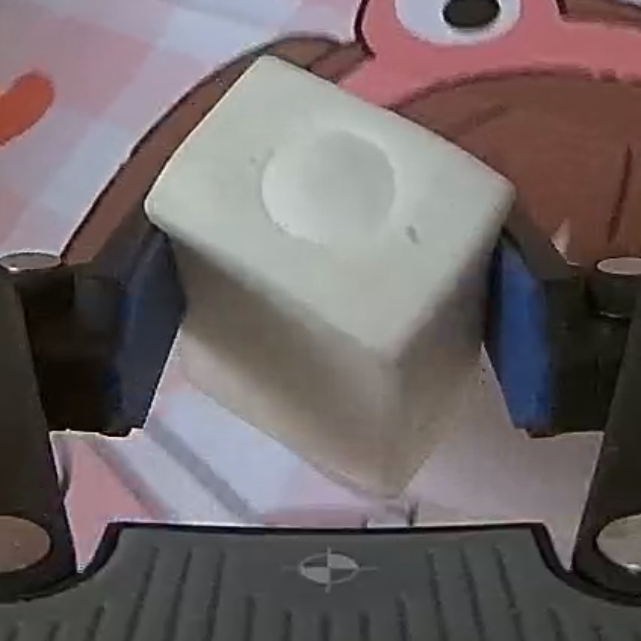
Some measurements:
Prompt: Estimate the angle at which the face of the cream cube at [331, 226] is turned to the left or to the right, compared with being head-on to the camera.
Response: Left by 6°.

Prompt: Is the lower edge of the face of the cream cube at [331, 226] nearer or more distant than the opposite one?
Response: Nearer.

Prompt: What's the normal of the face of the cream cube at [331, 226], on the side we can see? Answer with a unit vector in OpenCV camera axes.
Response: [-0.11, -0.34, -0.93]

